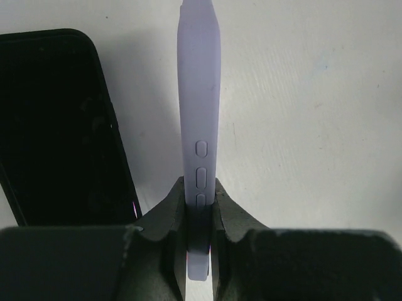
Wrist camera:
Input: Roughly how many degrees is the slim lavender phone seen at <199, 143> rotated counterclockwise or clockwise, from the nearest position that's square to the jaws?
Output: 1 deg clockwise
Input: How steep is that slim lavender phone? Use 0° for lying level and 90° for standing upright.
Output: 24 deg
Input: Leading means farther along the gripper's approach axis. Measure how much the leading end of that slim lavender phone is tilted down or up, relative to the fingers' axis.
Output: 74 deg up
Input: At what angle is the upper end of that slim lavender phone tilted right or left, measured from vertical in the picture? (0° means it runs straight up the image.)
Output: 0 deg
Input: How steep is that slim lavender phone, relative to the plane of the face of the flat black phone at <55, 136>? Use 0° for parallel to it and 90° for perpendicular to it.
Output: 23 deg
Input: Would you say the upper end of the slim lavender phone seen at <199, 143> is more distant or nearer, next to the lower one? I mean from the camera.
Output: nearer
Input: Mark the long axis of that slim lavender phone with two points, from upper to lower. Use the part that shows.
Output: <199, 0> and <199, 280>
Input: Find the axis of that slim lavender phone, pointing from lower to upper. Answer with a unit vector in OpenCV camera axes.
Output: x=0.00, y=-0.83, z=-0.55
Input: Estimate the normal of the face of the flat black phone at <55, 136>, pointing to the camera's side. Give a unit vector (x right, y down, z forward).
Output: x=0.37, y=0.14, z=-0.92
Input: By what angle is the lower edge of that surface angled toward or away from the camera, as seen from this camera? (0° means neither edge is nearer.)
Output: 5 deg away
